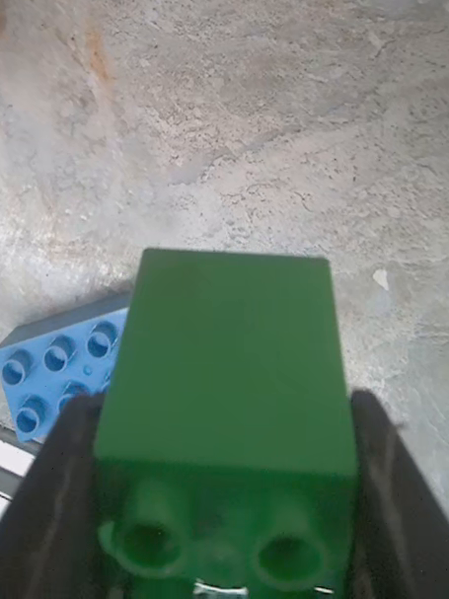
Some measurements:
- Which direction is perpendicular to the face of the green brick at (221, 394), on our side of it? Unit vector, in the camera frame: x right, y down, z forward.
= [0.00, -0.78, -0.63]
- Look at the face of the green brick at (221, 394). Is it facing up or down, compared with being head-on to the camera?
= up
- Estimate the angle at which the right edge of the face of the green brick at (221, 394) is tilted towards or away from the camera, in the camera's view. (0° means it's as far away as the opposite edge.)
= 0°
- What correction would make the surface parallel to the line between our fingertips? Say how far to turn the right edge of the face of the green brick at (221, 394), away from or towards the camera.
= turn it 1° away from the camera
